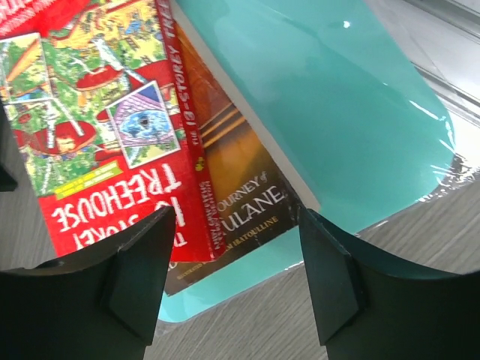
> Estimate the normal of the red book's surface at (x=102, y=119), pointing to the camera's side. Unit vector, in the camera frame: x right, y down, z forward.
[-0.30, 0.15, -0.94]
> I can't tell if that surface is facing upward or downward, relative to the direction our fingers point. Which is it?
Upward.
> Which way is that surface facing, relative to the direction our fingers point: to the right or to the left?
To the left.
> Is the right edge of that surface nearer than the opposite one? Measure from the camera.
Yes.
